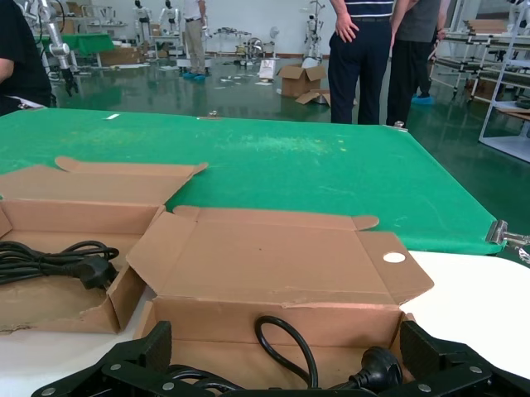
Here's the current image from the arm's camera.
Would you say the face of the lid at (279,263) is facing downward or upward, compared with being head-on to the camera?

up

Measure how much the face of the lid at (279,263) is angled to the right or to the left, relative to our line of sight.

6° right

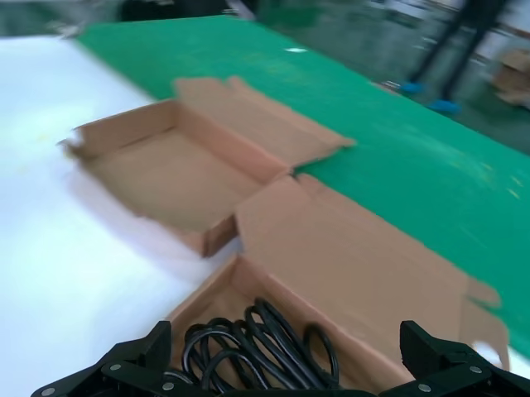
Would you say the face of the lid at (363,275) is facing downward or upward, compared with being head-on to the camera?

up

